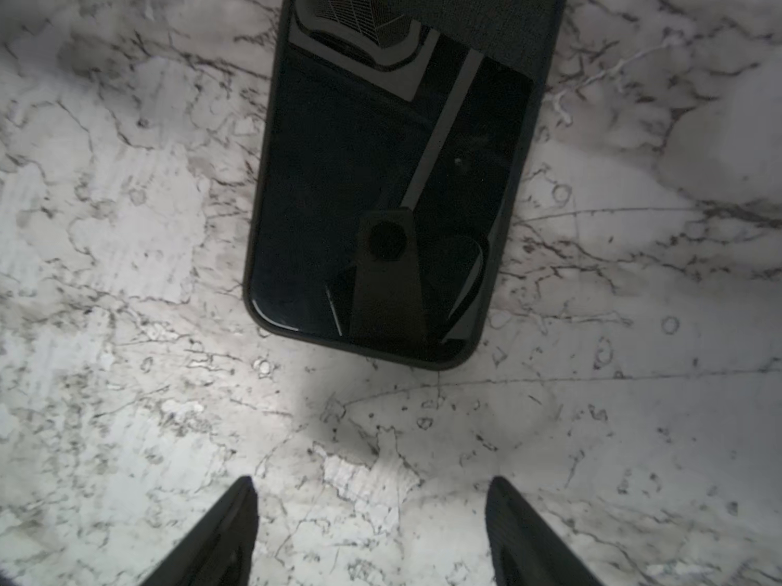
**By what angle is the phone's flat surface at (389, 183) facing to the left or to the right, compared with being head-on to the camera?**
0°

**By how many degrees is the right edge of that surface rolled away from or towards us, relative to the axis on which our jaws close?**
3° towards

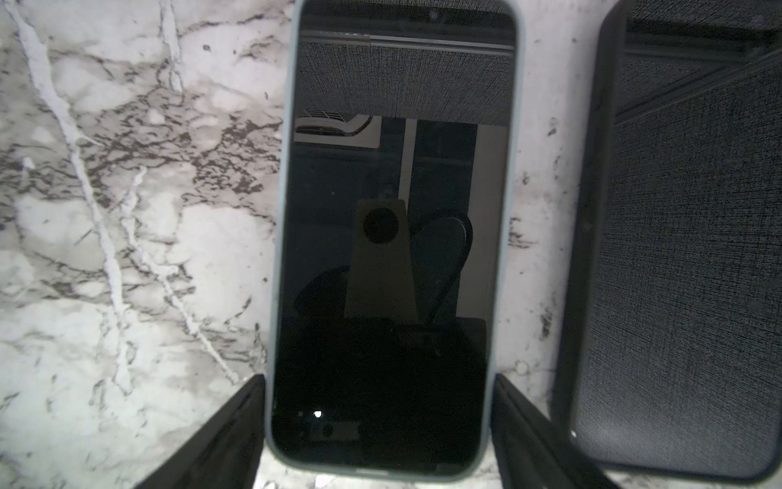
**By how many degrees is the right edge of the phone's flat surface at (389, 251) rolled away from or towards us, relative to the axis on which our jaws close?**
1° towards

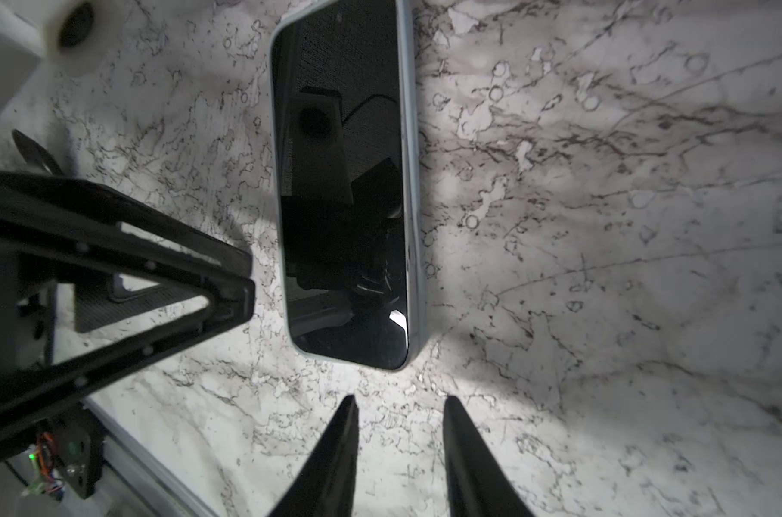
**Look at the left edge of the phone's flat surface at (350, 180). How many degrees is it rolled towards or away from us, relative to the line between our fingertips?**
23° away

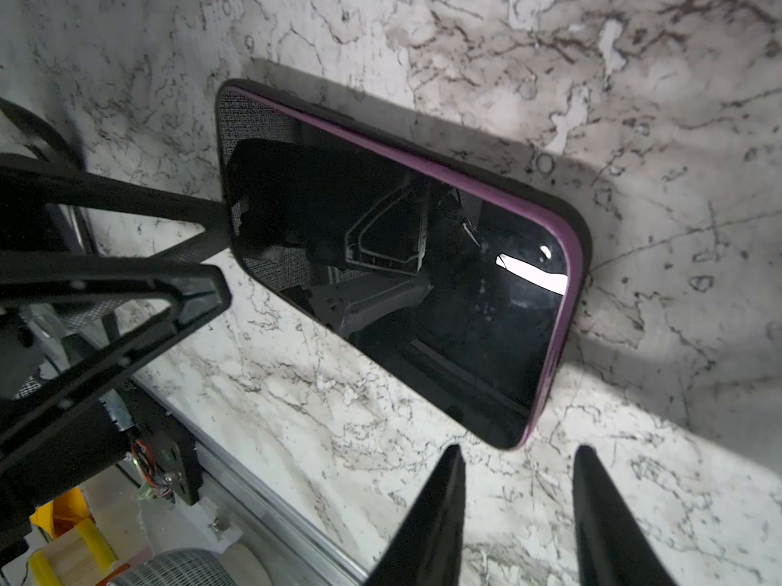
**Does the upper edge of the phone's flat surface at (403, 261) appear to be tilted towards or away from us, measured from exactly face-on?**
towards

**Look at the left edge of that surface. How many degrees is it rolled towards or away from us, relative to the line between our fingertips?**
27° away

